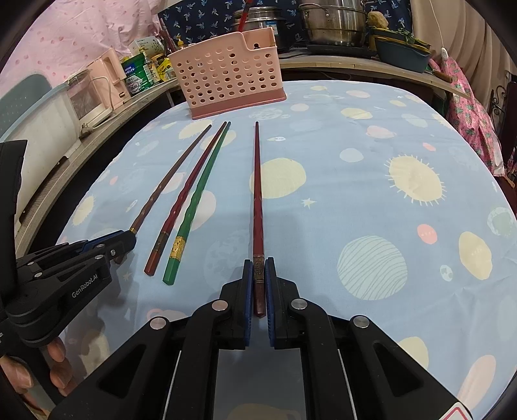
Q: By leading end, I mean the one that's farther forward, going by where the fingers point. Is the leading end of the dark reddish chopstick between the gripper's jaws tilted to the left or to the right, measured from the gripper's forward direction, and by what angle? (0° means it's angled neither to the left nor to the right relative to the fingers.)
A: 1° to the left.
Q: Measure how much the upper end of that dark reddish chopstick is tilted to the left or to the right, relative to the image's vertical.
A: 1° to the left.
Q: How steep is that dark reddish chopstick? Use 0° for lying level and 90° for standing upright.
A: 1°.
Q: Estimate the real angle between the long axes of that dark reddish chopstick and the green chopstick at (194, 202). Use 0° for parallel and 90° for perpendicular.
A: 6°.
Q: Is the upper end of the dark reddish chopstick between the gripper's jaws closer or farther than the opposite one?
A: Farther.
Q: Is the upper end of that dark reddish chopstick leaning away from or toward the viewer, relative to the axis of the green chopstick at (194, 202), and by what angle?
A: 2° away from the viewer.
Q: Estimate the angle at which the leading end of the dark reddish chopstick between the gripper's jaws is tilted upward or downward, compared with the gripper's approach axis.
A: 36° upward.
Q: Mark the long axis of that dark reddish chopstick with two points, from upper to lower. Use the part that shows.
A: (256, 121) and (259, 317)
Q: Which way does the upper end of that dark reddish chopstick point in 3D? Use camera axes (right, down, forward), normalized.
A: (-0.01, -0.75, 0.66)
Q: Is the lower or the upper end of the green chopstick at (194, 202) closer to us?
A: The lower end.
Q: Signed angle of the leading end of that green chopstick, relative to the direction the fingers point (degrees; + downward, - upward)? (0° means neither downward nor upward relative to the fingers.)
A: -38
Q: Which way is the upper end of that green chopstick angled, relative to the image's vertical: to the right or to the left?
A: To the right.
